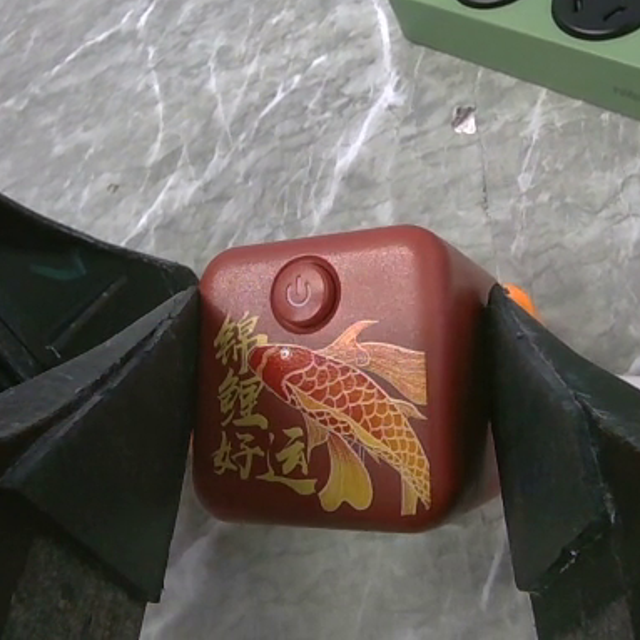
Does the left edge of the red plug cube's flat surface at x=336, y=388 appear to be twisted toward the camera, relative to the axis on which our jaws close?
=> no
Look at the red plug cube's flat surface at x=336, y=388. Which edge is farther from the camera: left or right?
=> left
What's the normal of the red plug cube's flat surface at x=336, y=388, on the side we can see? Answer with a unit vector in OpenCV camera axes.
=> x=-0.40, y=-0.12, z=-0.91
